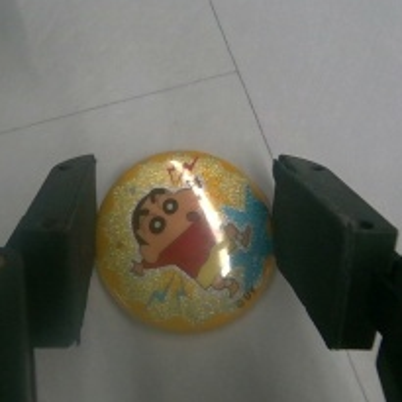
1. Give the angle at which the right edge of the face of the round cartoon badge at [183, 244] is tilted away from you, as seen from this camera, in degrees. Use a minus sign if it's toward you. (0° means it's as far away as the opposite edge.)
4
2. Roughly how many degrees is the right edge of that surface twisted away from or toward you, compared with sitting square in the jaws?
toward by 1 deg
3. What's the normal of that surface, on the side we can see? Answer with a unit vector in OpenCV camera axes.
x=0.11, y=-0.20, z=-0.97
